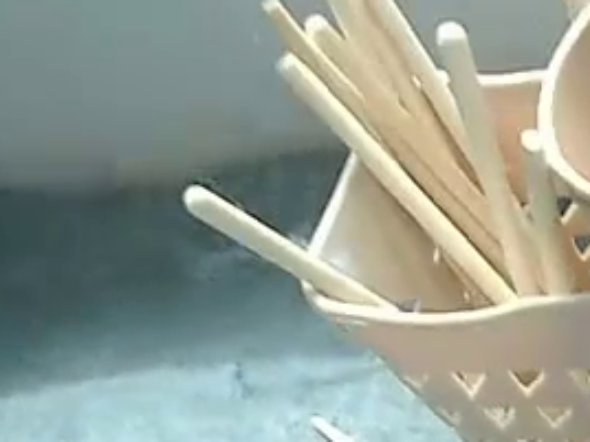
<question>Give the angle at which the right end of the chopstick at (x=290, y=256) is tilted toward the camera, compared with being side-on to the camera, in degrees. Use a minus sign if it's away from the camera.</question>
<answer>-20</answer>
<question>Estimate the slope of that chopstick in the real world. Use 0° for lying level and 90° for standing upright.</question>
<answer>69 degrees</answer>
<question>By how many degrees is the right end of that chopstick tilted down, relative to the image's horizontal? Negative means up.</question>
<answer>30</answer>
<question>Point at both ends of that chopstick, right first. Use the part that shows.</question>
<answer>(x=388, y=313) and (x=183, y=194)</answer>
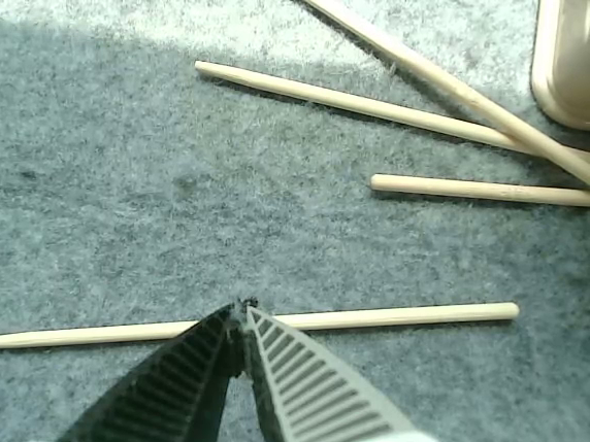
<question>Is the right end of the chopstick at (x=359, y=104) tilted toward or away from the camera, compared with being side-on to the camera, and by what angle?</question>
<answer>Toward by 1 degree</answer>
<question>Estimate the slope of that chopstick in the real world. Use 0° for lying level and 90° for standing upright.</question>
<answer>1 degree</answer>
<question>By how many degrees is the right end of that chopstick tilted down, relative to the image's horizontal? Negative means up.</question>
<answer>13</answer>
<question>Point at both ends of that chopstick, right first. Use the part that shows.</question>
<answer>(x=540, y=148) and (x=194, y=65)</answer>
